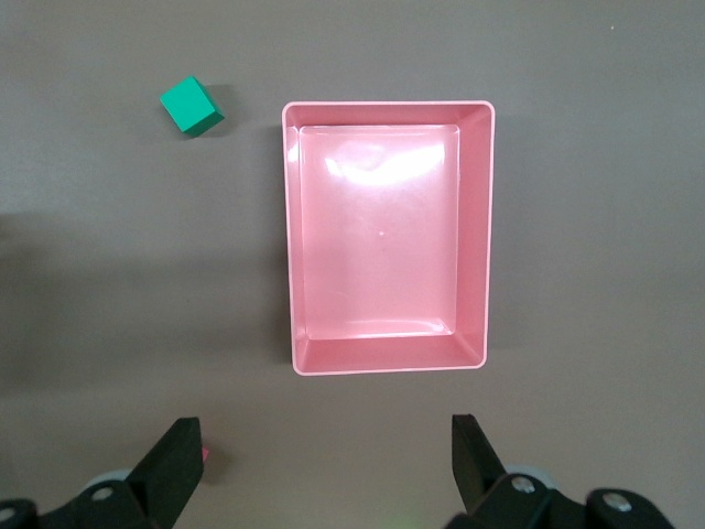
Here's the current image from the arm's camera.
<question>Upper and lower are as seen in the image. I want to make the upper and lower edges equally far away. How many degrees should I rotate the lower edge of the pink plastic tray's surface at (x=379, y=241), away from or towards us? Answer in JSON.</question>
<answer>{"turn": "towards", "degrees": 7}</answer>
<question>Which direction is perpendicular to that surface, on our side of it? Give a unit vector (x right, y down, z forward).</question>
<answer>(0.04, 0.17, -0.98)</answer>
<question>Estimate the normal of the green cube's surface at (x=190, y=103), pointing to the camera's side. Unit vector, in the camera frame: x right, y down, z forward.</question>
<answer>(0.03, 0.19, -0.98)</answer>
